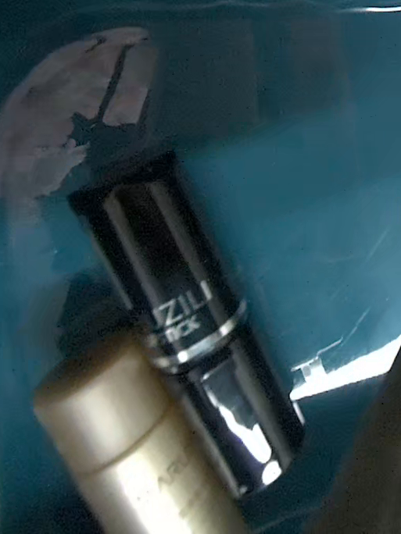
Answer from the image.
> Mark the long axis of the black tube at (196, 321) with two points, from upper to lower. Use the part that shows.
(122, 171) and (275, 479)
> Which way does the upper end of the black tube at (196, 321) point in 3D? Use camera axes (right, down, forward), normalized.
(-0.44, -0.82, -0.36)
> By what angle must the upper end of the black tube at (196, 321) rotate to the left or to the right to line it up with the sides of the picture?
Turn it right by 26 degrees
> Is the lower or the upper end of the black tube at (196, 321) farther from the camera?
Lower
